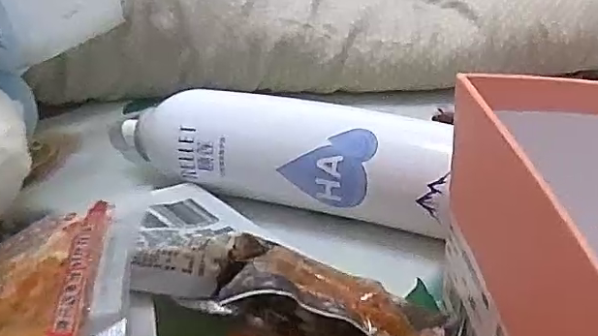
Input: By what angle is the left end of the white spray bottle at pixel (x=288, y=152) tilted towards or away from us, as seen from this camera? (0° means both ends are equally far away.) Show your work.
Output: Ends: left (x=122, y=127); right (x=452, y=190)
Axis, right to left (right, down, forward): (-0.92, -0.18, 0.34)
Result: Away by 22 deg.
